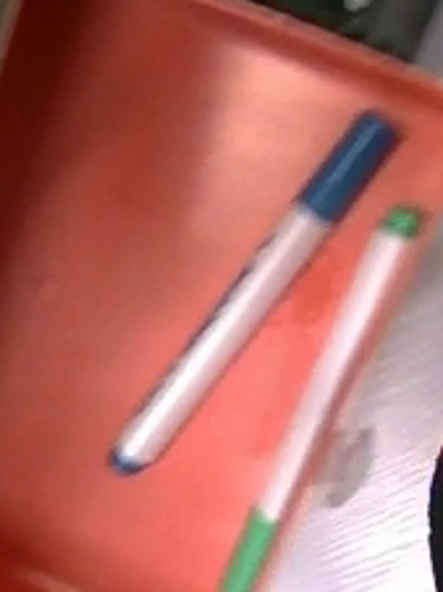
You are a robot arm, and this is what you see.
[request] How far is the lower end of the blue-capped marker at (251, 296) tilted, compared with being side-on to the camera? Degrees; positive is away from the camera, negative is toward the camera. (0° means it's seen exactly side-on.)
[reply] 18
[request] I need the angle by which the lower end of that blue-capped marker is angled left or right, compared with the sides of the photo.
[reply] Left by 37 degrees
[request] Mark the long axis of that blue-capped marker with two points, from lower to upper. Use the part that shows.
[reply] (118, 471) and (386, 119)
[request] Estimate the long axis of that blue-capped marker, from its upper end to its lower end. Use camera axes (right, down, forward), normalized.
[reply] (-0.57, 0.76, 0.31)
